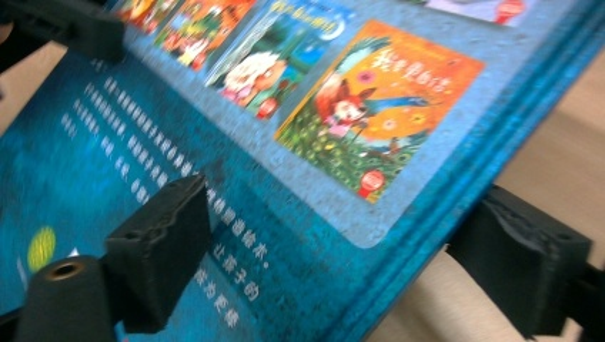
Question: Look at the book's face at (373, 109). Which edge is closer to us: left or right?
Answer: the right edge

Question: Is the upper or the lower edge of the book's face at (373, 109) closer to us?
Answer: the lower edge

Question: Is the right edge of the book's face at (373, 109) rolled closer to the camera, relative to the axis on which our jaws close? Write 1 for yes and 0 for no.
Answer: 1

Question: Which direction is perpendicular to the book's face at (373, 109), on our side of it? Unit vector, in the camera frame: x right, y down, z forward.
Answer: [-0.37, -0.27, -0.89]

